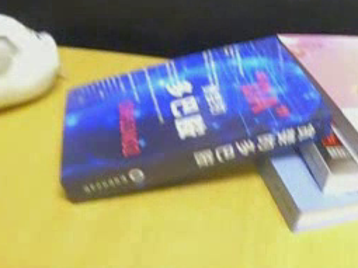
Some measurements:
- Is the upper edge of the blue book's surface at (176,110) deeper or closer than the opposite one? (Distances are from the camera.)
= Deeper
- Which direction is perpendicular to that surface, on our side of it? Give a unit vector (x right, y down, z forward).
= [-0.22, -0.73, -0.65]
